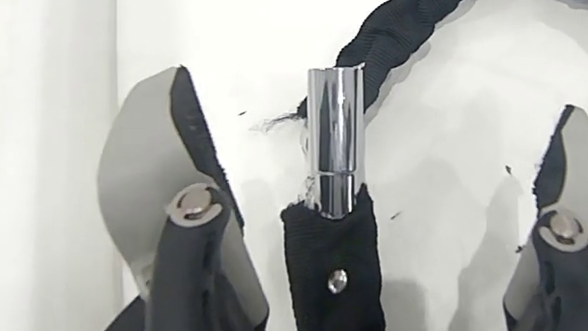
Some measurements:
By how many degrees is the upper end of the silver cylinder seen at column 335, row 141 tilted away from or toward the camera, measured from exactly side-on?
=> Toward by 2 degrees
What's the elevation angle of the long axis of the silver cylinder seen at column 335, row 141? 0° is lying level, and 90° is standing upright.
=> 24 degrees
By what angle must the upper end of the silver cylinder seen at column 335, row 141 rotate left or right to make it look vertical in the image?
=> Turn it right by 1 degree
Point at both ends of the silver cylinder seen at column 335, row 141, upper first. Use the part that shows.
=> column 334, row 66 and column 336, row 218
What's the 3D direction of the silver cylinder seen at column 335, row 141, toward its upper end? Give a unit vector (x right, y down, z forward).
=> [-0.02, -1.00, -0.08]
